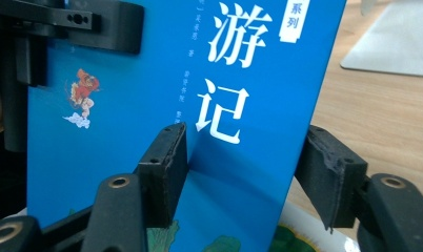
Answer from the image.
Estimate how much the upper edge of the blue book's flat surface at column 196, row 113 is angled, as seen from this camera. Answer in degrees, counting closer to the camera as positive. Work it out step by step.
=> Normal (right, down, forward): [-0.43, 0.10, -0.90]
Result: 3
